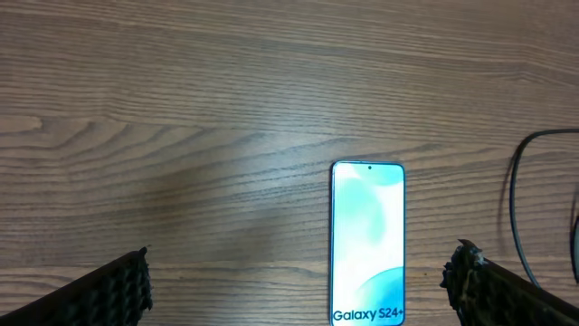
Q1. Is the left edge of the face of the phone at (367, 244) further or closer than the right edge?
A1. closer

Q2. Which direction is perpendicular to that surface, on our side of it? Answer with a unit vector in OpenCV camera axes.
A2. x=0.16, y=-0.06, z=-0.98

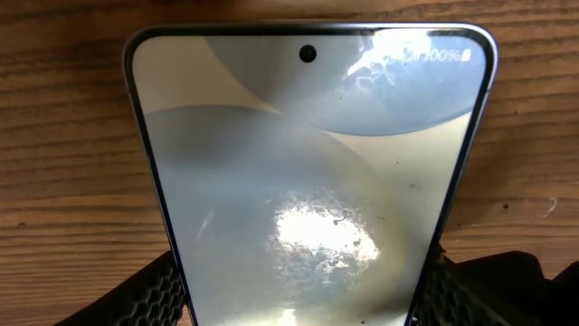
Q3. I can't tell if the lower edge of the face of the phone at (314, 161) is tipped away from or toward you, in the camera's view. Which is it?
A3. away from me

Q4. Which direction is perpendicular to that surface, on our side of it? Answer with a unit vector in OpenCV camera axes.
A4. x=0.00, y=0.45, z=-0.89

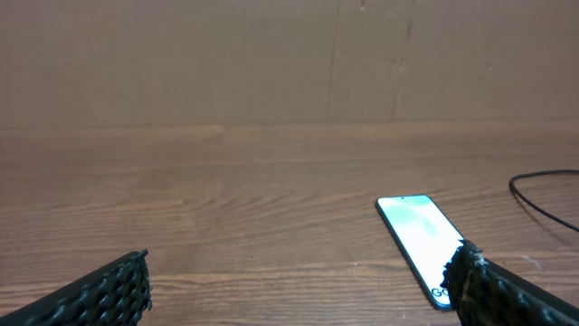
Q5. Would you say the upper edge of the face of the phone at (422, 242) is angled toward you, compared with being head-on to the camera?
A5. no

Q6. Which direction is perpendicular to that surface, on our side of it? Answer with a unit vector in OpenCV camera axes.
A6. x=0.00, y=-0.86, z=-0.51

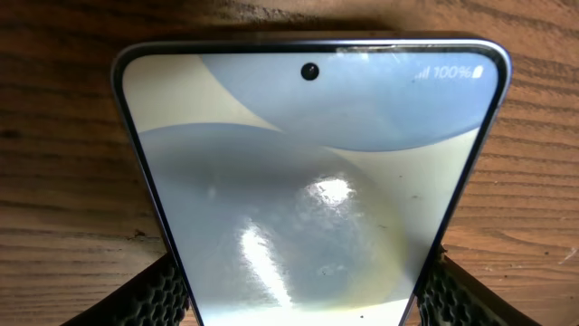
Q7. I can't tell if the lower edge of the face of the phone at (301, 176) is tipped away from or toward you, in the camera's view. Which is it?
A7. away from me

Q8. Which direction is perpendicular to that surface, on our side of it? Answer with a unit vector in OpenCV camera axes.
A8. x=0.03, y=0.56, z=-0.83

